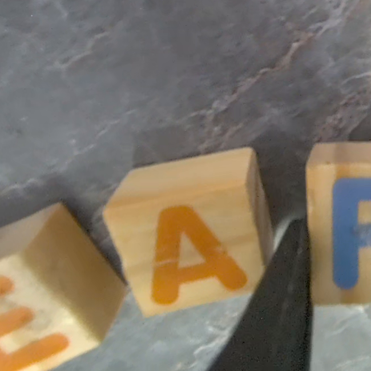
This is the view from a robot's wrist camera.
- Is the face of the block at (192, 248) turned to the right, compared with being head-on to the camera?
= no
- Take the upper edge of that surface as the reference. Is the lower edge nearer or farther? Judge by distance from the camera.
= farther
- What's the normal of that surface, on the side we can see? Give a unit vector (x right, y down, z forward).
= (-0.23, 0.58, -0.78)
